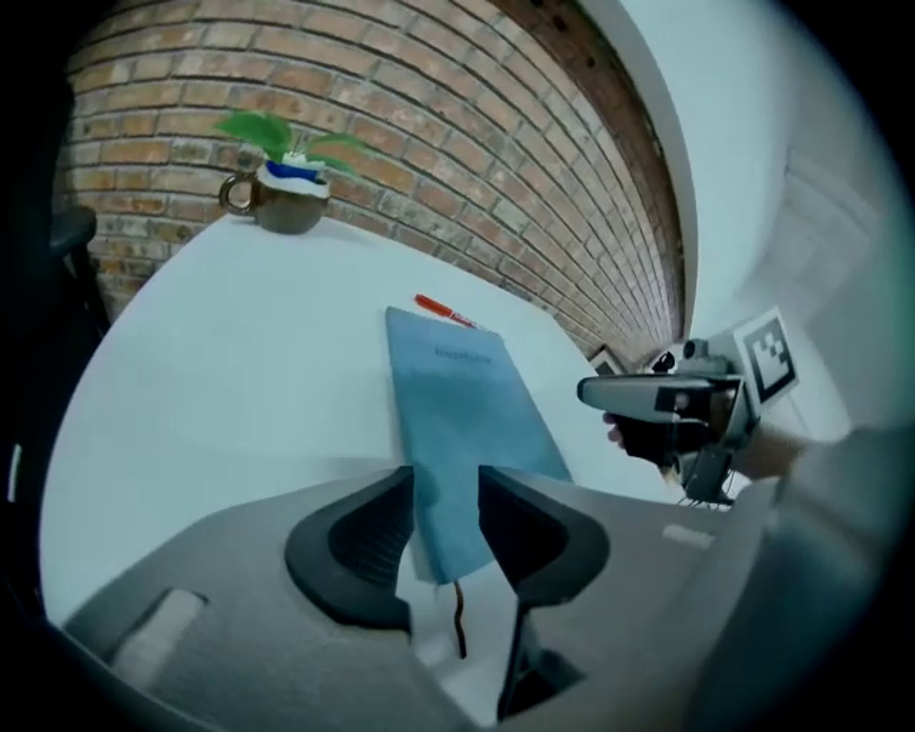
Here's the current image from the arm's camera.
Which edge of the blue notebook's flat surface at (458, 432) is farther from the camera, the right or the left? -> the right edge
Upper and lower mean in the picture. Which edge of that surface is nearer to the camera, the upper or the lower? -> the lower edge
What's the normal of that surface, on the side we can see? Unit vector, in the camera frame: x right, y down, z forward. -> (0.51, -0.61, -0.61)
